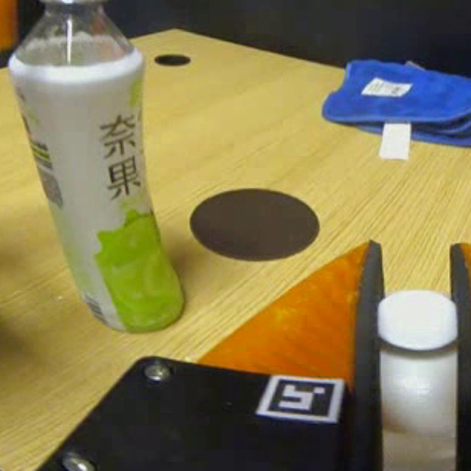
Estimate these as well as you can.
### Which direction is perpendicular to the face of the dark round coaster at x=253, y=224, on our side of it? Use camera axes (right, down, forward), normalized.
x=-0.08, y=-0.76, z=-0.65

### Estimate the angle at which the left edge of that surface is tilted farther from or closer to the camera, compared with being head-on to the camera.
5 degrees farther from the camera

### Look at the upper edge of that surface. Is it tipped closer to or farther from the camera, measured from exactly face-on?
Farther from the camera

